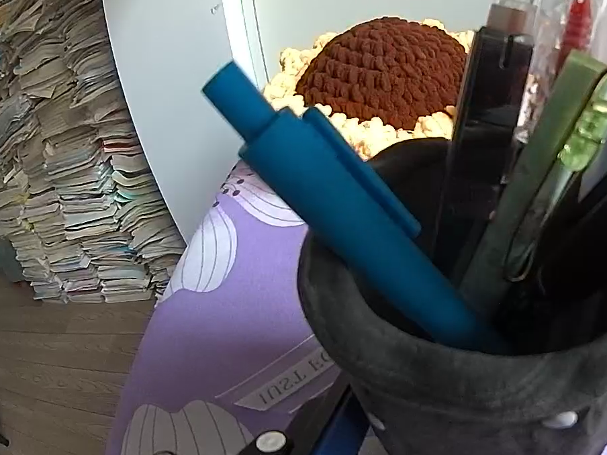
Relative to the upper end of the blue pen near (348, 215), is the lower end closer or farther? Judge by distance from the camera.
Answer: farther
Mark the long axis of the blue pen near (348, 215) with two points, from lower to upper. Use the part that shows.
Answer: (489, 355) and (220, 68)
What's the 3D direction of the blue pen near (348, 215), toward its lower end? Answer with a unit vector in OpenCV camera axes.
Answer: [0.69, 0.66, 0.30]
